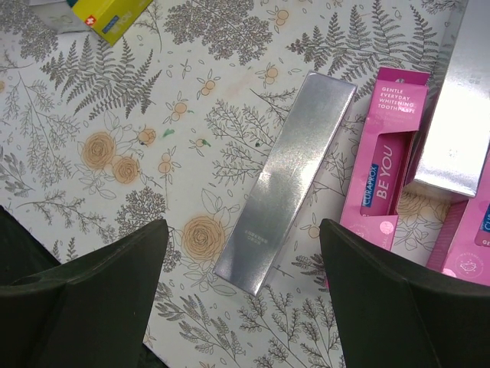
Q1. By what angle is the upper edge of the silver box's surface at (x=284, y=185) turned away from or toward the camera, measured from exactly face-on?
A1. Away by 9°.

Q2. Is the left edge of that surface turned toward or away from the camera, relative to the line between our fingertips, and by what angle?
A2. Away by 13°.

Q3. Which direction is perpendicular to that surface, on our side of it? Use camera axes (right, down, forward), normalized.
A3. (-0.23, -0.16, -0.96)

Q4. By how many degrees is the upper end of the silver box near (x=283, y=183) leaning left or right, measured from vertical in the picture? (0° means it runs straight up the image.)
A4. Right by 26°.

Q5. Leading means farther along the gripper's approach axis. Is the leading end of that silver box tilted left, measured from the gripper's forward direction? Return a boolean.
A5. False

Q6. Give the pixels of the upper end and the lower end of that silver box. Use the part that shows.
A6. (x=335, y=77) and (x=233, y=285)

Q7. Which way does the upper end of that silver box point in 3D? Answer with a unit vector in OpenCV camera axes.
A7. (0.44, -0.90, 0.04)

